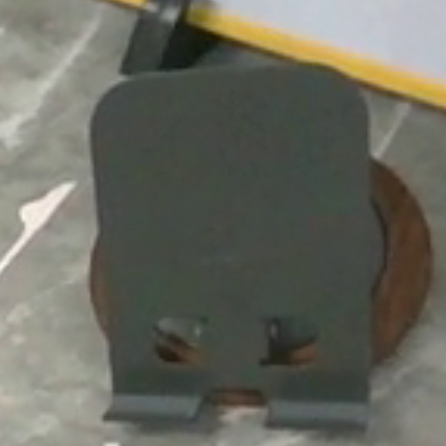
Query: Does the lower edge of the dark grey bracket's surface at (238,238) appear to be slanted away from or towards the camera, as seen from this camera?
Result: away
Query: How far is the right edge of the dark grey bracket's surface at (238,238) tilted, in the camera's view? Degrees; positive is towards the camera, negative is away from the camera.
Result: 8
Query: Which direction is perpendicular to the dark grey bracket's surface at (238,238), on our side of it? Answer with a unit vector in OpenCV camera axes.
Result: x=-0.13, y=0.40, z=-0.91
